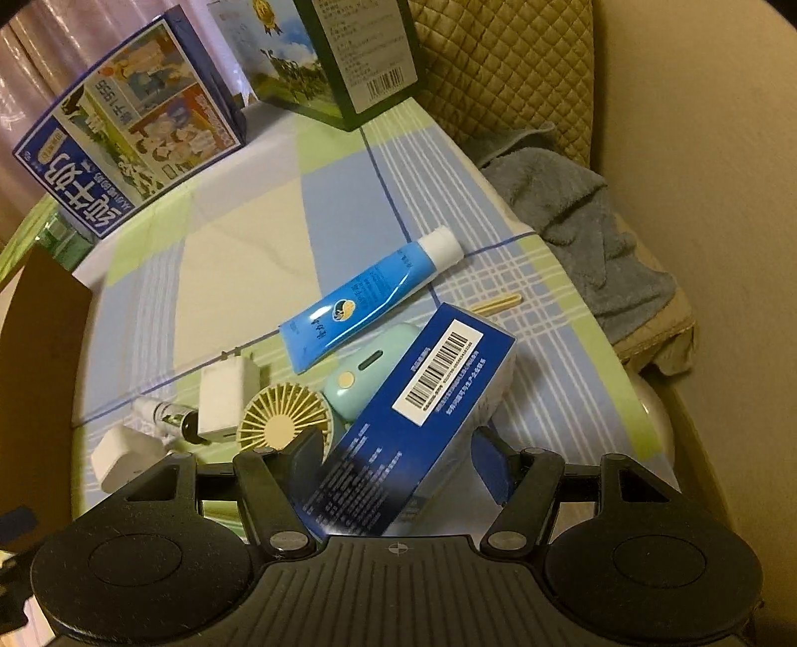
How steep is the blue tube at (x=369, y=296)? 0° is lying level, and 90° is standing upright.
13 degrees
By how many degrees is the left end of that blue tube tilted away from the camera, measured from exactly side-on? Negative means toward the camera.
13
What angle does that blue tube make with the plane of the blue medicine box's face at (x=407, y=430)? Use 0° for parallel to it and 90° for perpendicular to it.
13 degrees
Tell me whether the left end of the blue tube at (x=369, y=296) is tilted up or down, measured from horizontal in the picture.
down
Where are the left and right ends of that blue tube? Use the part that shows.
(x=283, y=356) and (x=456, y=240)
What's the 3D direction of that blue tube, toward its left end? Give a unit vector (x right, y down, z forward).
[-0.83, 0.53, 0.18]
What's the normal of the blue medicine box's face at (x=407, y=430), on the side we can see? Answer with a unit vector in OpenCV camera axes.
[-0.22, -0.47, -0.85]
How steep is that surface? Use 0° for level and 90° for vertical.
1 degree
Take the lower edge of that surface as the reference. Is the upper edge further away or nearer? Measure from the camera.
further away
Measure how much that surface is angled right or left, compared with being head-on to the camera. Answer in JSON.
{"direction": "left", "degrees": 12}
